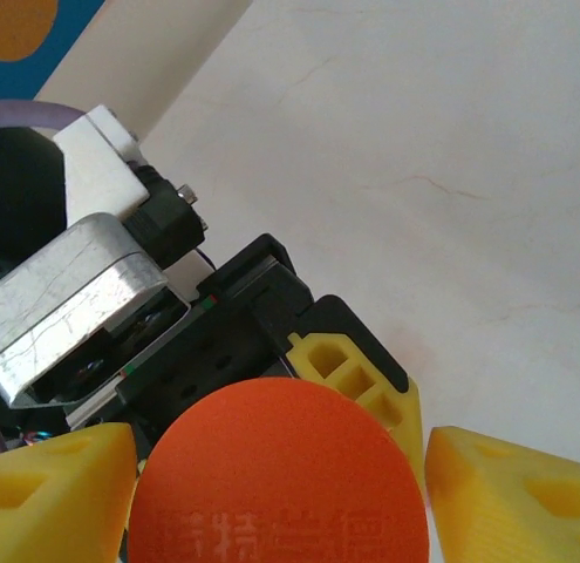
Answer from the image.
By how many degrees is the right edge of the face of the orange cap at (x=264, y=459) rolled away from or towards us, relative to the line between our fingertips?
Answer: towards by 3 degrees
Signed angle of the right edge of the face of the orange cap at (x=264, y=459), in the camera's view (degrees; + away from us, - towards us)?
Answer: -4
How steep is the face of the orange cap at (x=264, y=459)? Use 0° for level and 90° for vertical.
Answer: 27 degrees
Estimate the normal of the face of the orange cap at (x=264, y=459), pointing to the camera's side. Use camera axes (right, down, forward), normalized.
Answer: [-0.02, -0.35, -0.94]
